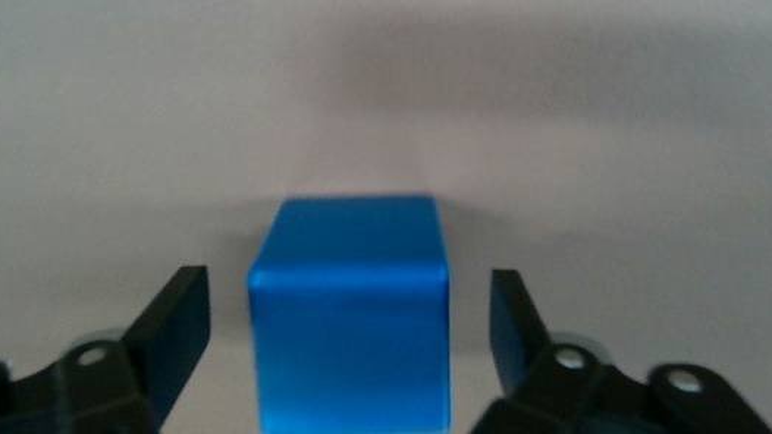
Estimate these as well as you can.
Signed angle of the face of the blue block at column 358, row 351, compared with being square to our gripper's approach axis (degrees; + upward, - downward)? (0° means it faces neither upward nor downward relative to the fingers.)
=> -2
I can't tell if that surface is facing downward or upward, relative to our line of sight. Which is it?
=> Downward
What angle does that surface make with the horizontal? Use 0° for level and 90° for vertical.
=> 3°
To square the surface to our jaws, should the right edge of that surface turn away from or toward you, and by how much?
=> Turn it 1° toward me
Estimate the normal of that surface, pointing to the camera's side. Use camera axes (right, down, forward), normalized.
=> (0.02, 0.37, -0.93)
